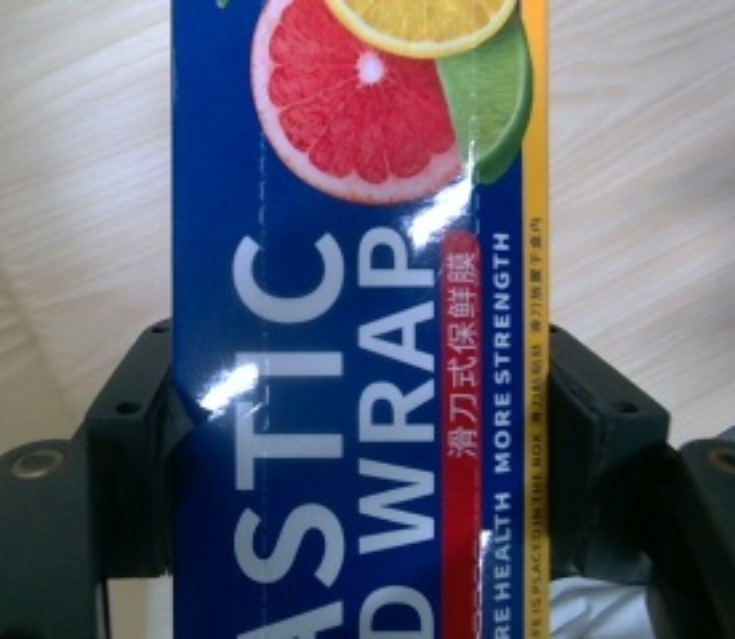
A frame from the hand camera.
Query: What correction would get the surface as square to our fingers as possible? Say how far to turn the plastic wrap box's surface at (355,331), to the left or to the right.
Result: Turn it to the left by 1 deg
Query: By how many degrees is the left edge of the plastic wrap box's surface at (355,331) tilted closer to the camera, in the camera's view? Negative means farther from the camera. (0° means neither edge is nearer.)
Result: 7
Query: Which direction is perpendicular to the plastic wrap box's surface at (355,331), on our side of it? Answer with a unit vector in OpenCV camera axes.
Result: x=0.14, y=-0.01, z=-0.99
